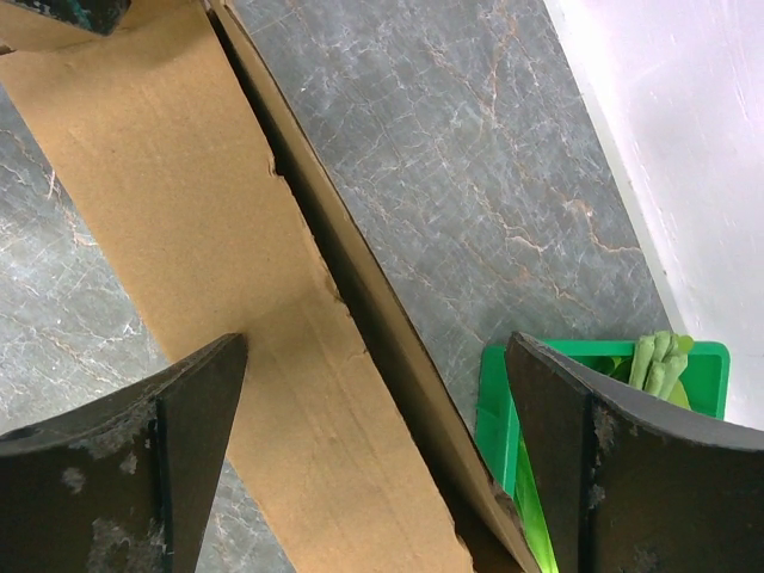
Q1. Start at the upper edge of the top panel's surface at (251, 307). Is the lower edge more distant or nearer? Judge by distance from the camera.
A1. More distant

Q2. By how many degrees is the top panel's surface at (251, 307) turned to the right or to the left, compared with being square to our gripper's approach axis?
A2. 9 deg right

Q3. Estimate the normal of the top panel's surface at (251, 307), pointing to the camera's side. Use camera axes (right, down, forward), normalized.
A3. x=0.13, y=0.17, z=-0.98

